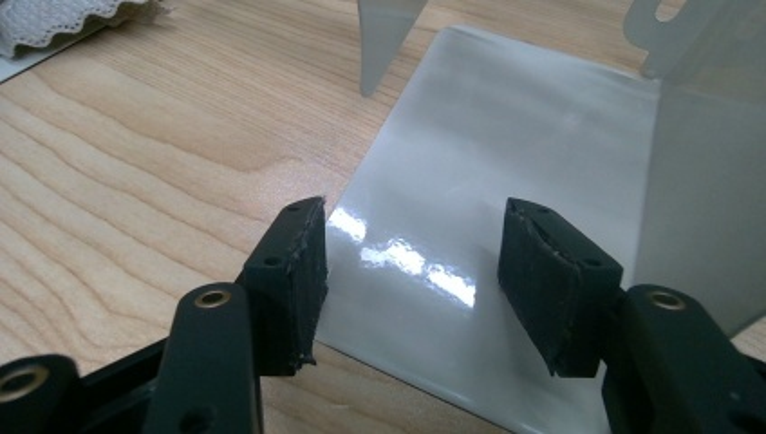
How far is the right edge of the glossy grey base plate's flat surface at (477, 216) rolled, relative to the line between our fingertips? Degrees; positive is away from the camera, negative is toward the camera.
0
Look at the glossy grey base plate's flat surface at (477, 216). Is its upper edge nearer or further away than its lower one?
Further away
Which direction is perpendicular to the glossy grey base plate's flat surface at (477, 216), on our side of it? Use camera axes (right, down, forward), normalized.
x=0.01, y=-0.49, z=-0.87
